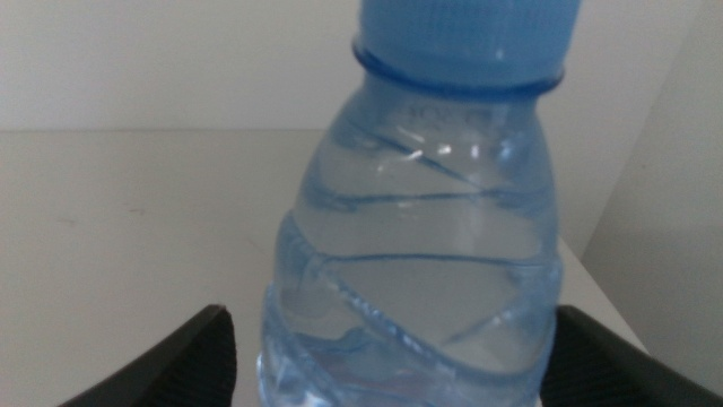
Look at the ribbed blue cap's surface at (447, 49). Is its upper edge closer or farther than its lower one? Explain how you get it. Normal (right, down, forward): [0.00, 0.52, -0.86]
Result: closer
